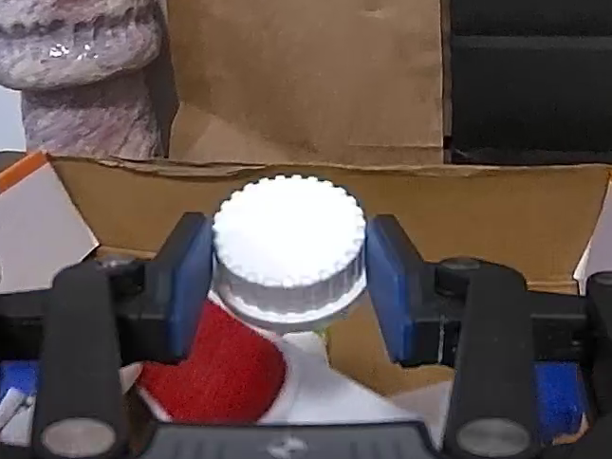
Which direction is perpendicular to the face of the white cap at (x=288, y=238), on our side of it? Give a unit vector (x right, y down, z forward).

(-0.04, -0.64, -0.76)

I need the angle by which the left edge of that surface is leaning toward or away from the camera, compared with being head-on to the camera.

away by 4 deg

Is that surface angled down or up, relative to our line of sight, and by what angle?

up by 39 deg

